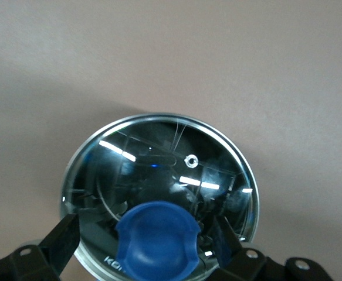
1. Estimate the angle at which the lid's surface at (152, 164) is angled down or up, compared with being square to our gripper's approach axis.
2 degrees down.
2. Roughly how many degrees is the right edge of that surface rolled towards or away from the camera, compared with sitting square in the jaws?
4 degrees towards.
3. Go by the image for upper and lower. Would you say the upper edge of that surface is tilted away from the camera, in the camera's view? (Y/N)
N
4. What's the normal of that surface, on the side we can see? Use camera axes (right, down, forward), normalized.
x=-0.02, y=0.11, z=-0.99
